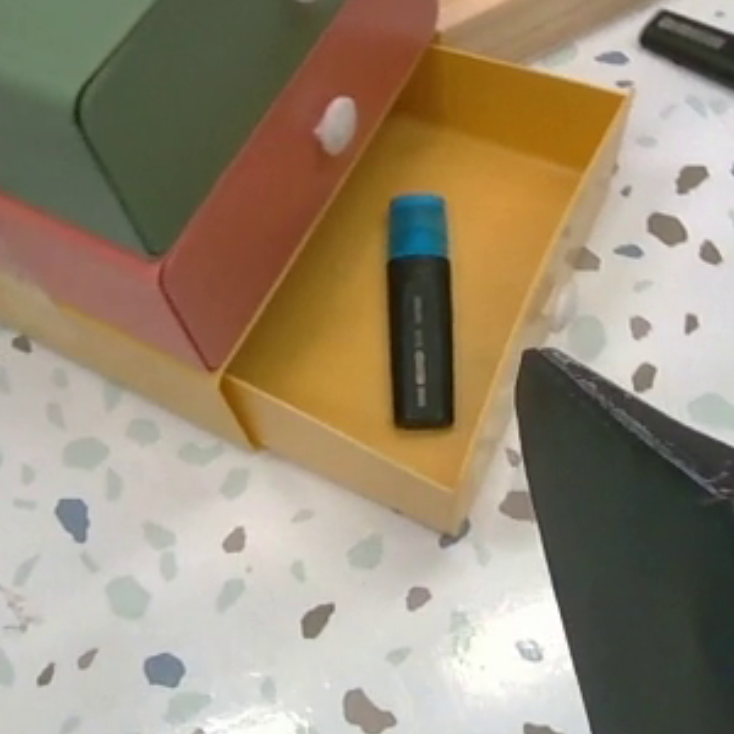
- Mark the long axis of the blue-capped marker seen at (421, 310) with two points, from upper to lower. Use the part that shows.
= (417, 194) and (425, 429)
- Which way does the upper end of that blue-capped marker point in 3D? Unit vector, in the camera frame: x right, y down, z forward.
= [0.00, -0.93, 0.37]
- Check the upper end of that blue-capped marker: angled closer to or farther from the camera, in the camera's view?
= Farther
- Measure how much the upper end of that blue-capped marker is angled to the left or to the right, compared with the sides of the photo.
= 2 deg left
